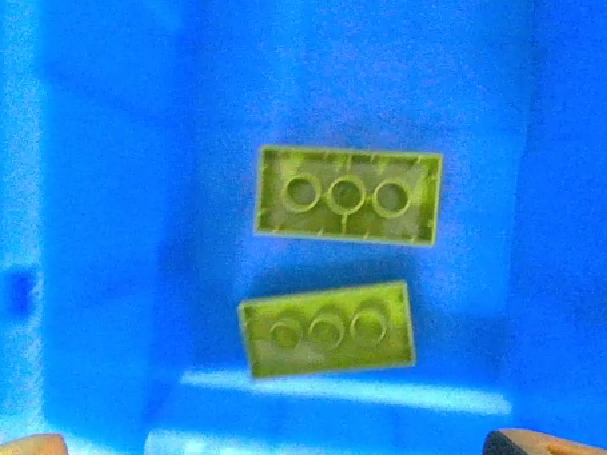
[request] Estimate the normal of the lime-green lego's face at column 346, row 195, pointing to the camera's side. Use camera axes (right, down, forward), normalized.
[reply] x=-0.07, y=0.10, z=-0.99
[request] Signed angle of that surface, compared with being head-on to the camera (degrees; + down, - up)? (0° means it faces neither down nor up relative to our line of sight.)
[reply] 2
